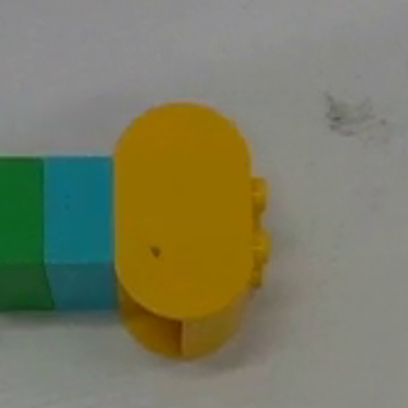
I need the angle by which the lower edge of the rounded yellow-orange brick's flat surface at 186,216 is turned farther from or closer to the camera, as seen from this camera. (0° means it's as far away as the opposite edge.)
closer by 28°
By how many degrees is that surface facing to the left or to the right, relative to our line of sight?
right by 2°
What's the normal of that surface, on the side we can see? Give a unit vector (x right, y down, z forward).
x=0.05, y=-0.48, z=-0.88
